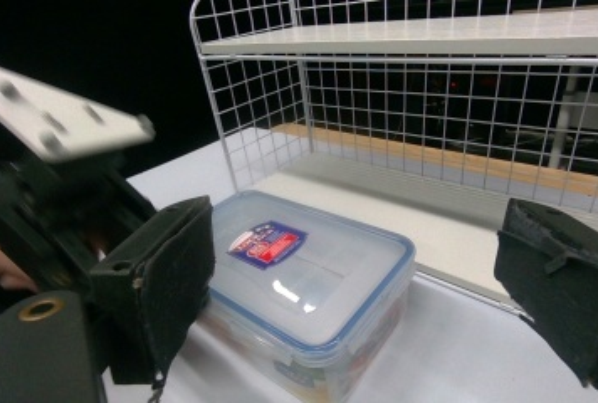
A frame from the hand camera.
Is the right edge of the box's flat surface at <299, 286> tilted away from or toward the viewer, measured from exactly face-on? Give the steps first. Normal (right, down, forward): (-0.12, -0.84, -0.52)
Result: Toward the viewer
